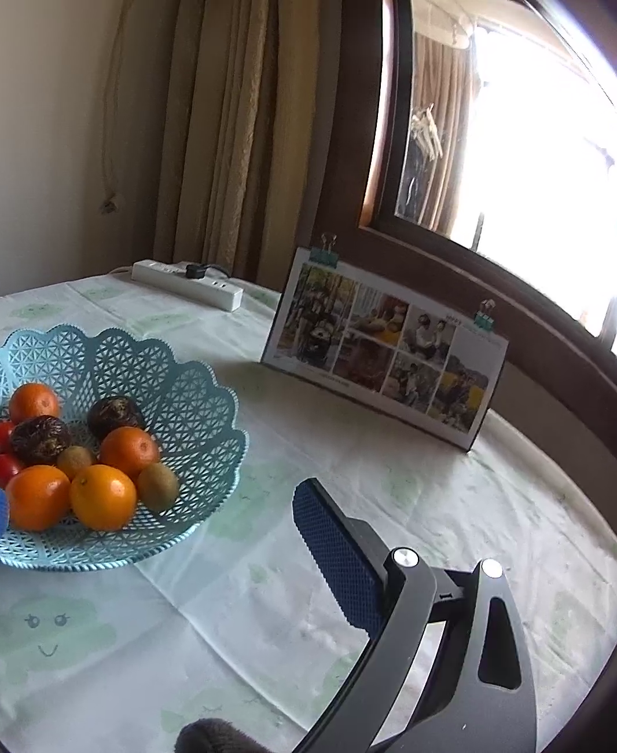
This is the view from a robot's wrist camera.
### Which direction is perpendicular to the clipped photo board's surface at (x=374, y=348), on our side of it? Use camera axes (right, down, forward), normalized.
[-0.03, 0.15, -0.99]

